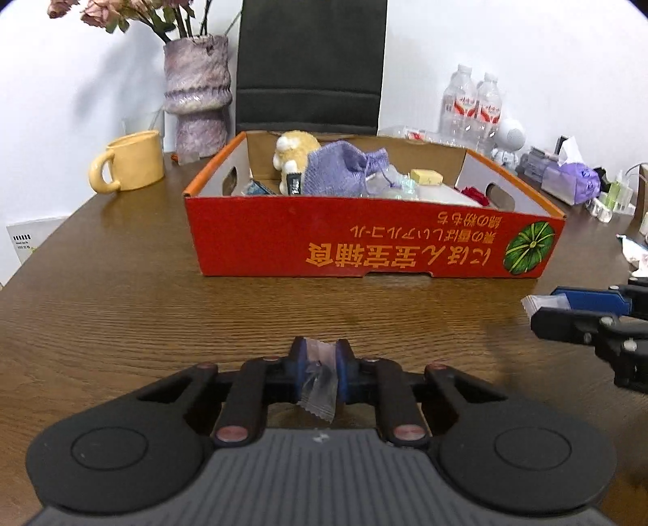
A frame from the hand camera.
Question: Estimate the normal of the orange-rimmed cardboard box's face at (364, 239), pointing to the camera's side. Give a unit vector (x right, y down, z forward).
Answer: x=0.05, y=0.62, z=-0.78

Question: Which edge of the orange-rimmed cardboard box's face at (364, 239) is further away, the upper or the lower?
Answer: Lower

